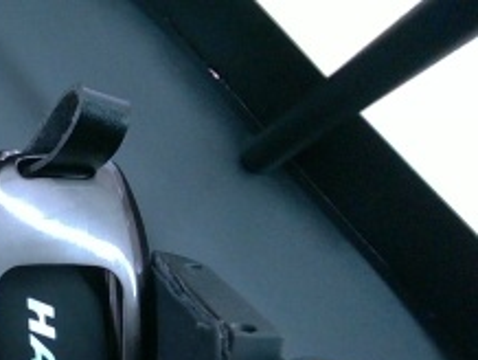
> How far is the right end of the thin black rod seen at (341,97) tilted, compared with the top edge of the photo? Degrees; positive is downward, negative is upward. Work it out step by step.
Ends: right (477,1); left (244,166)
Result: -35
